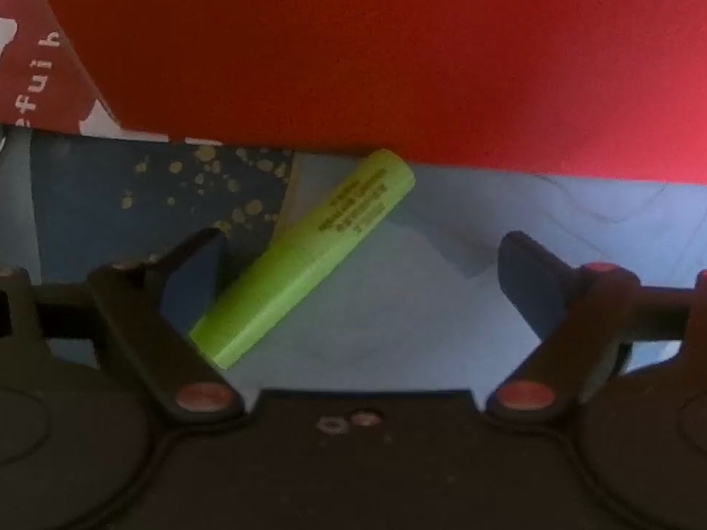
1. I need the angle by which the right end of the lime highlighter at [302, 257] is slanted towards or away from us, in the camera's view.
4 deg away from us
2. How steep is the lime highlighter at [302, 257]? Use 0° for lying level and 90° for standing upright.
5 deg
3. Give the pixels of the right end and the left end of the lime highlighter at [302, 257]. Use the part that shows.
[403, 159] and [200, 353]
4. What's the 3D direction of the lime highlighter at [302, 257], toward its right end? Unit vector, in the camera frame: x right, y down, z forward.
x=0.70, y=-0.70, z=0.13
